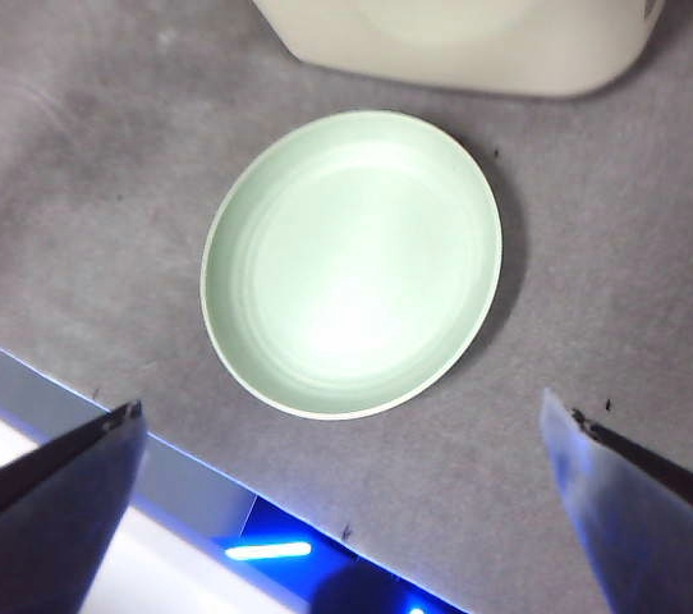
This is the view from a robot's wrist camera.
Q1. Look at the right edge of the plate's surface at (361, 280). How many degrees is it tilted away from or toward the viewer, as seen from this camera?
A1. Toward the viewer by 19°.

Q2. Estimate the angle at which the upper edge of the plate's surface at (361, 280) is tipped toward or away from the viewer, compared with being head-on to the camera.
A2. Away from the viewer by 16°.

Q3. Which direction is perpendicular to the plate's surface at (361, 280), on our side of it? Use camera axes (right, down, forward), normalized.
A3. [-0.34, -0.23, -0.91]

